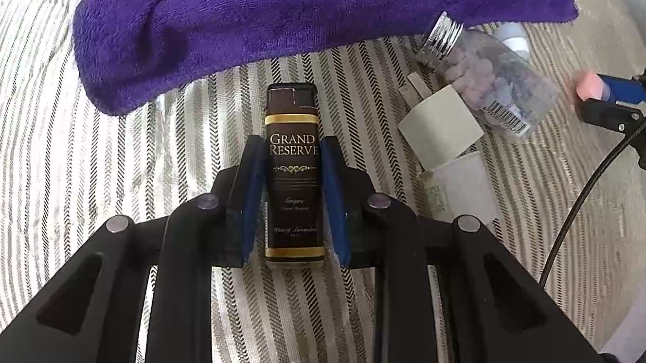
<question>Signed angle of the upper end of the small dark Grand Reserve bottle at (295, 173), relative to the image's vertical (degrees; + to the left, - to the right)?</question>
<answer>-1</answer>
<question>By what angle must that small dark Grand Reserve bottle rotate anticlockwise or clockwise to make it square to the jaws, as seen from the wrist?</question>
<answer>turn it anticlockwise by 1°</answer>
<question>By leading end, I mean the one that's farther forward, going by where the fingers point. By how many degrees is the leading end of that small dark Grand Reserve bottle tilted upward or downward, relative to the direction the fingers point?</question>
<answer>up by 47°</answer>
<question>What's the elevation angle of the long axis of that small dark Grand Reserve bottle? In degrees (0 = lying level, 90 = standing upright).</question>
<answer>2°</answer>
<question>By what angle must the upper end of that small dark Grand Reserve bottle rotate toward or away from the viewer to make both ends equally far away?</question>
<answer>turn it toward the viewer by 8°</answer>
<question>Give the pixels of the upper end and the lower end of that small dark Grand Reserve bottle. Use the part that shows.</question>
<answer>(295, 82) and (293, 263)</answer>
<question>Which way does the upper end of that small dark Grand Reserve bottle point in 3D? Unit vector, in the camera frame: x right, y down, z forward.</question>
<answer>x=-0.02, y=-0.99, z=0.10</answer>
